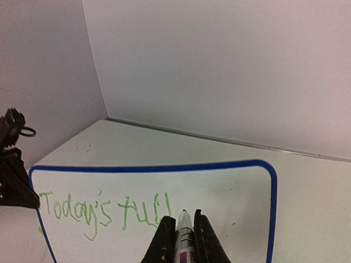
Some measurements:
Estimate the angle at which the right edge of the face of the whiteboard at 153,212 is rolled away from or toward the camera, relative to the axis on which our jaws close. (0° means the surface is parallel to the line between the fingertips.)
toward by 6 degrees
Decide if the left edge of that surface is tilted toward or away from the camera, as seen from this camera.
away
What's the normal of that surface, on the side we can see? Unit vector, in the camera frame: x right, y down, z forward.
x=-0.14, y=0.04, z=-0.99
